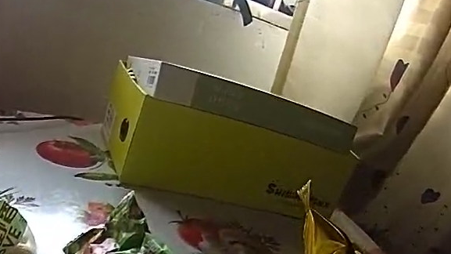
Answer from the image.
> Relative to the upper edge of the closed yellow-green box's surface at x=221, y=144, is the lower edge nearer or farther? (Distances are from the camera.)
Farther.
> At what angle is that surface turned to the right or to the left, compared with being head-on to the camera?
Right by 20 degrees.
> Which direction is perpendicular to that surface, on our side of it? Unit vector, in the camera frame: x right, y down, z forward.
[0.32, 0.38, -0.87]
